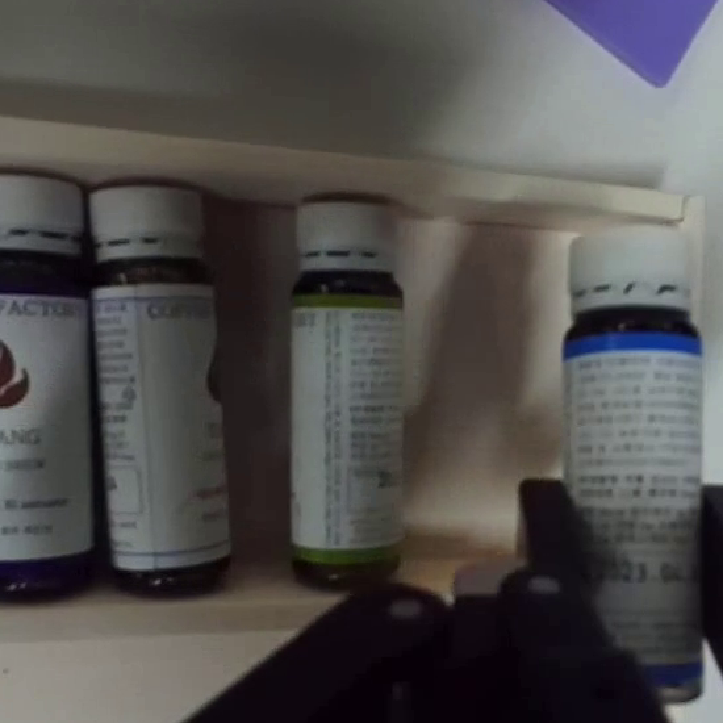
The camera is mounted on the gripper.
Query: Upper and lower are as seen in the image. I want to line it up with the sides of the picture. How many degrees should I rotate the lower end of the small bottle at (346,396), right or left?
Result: Turn it 1 degree right.
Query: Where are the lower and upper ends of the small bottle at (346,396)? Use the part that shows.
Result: (343,588) and (350,201)
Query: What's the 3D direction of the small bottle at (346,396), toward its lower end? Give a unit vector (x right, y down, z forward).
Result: x=-0.02, y=1.00, z=-0.02
